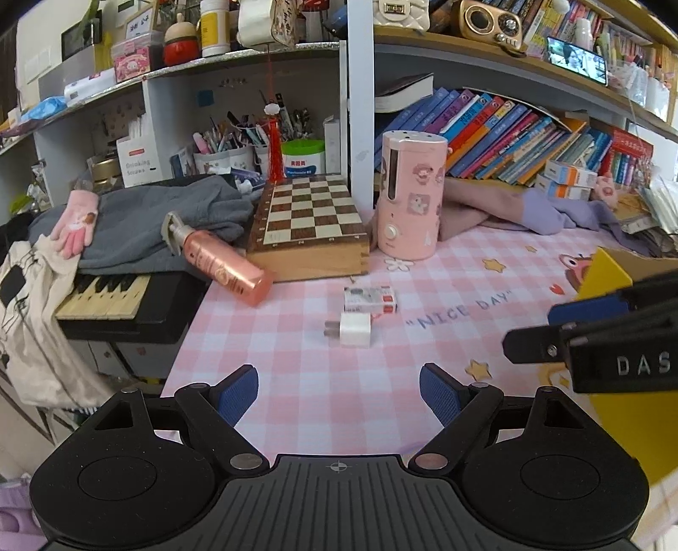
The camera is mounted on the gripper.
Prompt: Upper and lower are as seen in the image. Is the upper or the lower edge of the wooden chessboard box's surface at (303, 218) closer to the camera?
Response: lower

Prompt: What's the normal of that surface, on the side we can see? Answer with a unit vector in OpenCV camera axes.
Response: [-0.04, -0.82, -0.58]

